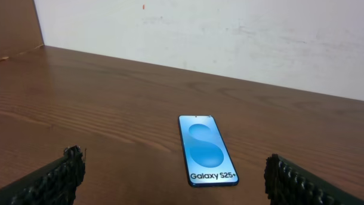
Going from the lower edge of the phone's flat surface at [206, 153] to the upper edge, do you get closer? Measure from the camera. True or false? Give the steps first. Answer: Normal (right, down, forward): x=0.11, y=-0.83, z=-0.54
Result: False
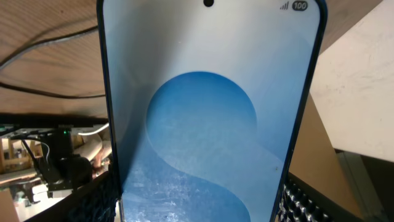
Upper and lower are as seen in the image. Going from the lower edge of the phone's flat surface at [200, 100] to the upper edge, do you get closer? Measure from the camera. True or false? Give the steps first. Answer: Normal (right, down, forward): x=-0.08, y=0.34, z=-0.94
Result: True
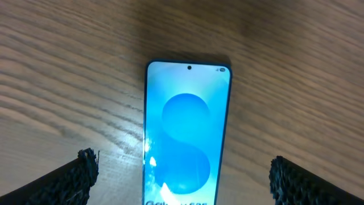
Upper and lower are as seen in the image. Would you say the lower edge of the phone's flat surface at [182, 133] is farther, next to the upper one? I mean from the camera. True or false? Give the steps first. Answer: Normal (right, down, forward): x=0.02, y=0.21, z=-0.98
Result: True
